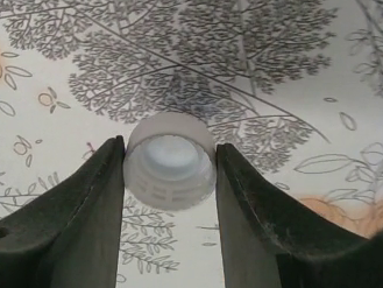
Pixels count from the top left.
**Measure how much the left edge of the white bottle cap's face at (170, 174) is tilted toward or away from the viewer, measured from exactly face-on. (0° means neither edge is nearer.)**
3 degrees toward

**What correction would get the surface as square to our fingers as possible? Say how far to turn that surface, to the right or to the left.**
turn it 6 degrees left

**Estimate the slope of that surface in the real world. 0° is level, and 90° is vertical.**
25 degrees

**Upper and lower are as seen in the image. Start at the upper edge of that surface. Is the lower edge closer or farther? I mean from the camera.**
farther

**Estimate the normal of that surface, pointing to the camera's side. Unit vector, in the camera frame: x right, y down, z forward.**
[0.10, 0.21, -0.97]

